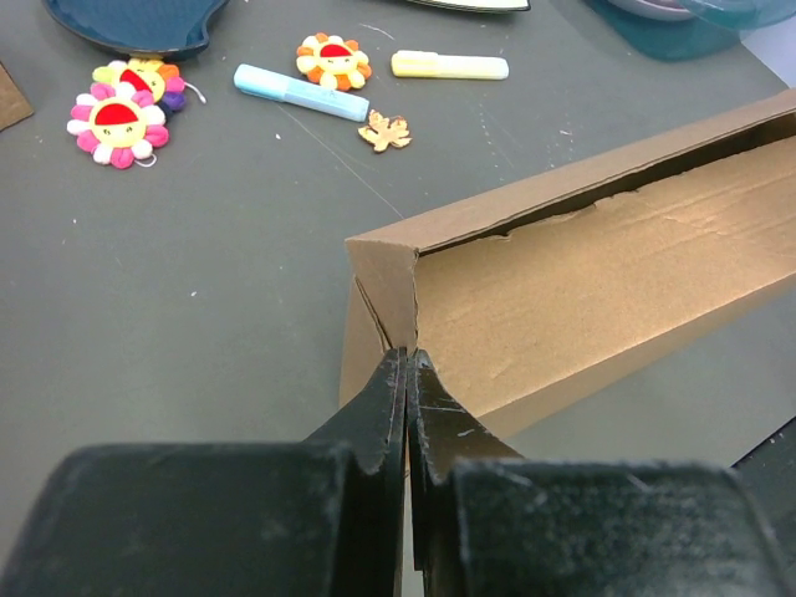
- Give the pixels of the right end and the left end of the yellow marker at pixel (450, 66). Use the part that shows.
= (508, 70) and (392, 63)
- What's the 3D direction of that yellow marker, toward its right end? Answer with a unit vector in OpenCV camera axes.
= [0.97, -0.07, 0.23]
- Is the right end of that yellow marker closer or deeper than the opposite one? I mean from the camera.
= deeper
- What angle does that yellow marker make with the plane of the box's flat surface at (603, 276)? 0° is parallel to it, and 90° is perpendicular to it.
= 4 degrees
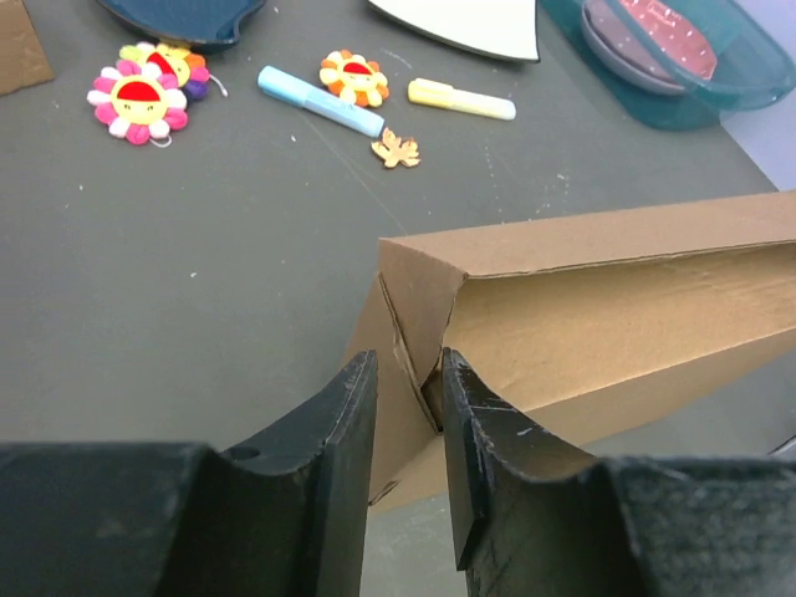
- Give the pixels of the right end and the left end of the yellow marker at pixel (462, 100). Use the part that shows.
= (516, 113) and (408, 88)
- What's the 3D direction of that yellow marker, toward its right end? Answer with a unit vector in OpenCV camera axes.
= [0.95, 0.08, 0.29]
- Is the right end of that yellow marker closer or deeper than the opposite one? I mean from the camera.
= deeper
